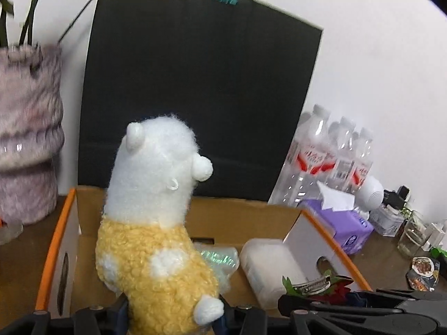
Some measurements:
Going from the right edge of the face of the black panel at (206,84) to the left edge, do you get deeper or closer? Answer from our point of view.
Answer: Closer
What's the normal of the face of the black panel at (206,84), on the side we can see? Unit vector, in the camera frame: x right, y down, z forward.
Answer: x=0.27, y=0.38, z=-0.88
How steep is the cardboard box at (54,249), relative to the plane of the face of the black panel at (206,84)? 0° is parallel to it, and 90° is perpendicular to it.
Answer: 86°
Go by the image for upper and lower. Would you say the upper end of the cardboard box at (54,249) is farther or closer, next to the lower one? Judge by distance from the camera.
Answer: Farther
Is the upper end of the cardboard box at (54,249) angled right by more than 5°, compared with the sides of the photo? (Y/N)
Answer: Y
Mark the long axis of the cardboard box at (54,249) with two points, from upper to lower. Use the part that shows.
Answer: (73,188) and (39,312)
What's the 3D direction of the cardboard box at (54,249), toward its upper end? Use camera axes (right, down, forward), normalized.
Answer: x=-0.30, y=-0.44, z=0.85
